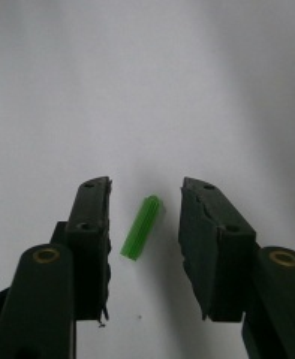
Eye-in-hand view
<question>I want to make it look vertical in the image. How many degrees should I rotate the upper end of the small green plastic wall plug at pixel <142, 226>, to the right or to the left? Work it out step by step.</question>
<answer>Ends: upper <156, 195>; lower <127, 257>
Result: turn it left by 25°</answer>
